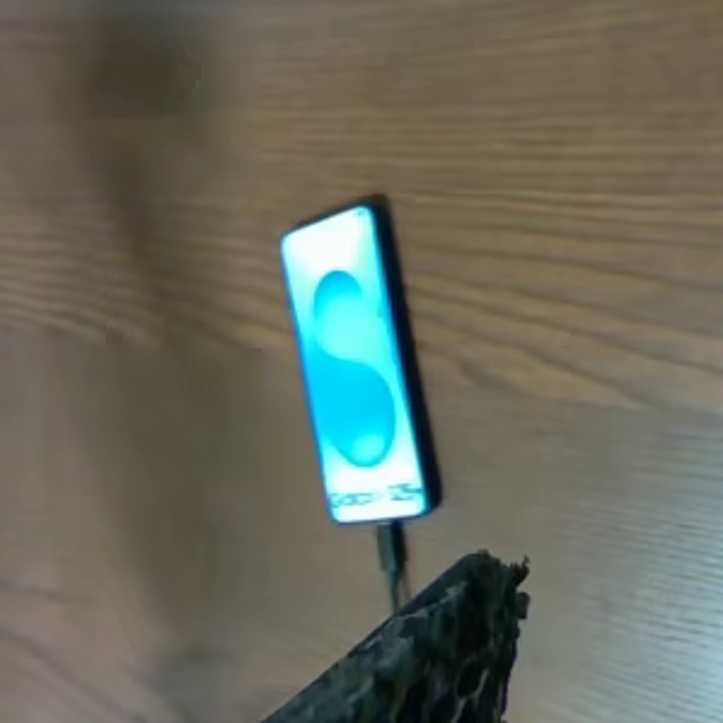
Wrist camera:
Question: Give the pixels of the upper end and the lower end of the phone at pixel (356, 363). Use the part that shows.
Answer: (329, 201) and (383, 524)

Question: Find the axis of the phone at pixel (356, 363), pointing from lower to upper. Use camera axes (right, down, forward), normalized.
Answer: x=-0.16, y=-0.99, z=0.04

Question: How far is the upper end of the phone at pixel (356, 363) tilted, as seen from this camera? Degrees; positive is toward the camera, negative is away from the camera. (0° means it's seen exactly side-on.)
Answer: -3

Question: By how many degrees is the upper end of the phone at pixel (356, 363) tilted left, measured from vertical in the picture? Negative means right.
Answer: 9

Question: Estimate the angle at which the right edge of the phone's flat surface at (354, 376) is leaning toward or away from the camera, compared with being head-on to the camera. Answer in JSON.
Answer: {"direction": "toward", "degrees": 51}

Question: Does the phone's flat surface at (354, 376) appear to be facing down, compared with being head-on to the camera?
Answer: yes

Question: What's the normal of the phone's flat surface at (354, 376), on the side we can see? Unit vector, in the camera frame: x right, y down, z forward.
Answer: x=-0.77, y=0.10, z=-0.63

